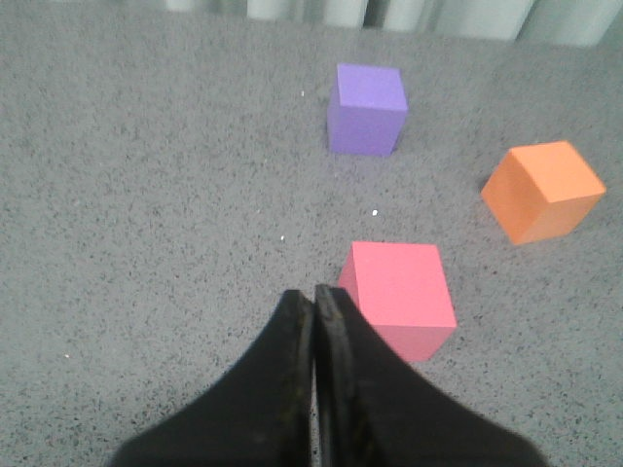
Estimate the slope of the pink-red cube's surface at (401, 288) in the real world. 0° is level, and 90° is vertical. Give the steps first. Normal (right, down, forward): (0.13, -0.56, -0.82)
Up: (0.13, -0.57, -0.81)
Result: 0 deg
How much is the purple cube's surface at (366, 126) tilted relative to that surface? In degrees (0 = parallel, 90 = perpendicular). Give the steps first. Normal (right, down, forward): (0.03, 0.82, -0.57)
Other normal: (0.13, -0.56, -0.82)
Result: 90 deg
